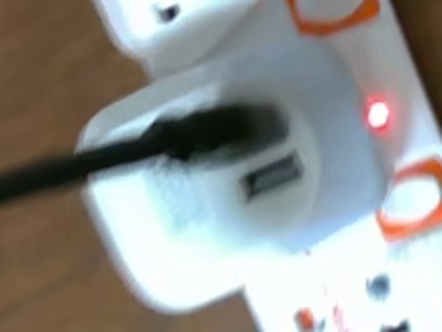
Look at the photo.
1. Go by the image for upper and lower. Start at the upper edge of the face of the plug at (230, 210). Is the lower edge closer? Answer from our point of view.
no
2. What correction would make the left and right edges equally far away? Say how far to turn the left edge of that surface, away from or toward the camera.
turn it 18° toward the camera
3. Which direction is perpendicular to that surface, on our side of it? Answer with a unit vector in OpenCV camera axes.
[-0.32, 0.15, -0.94]
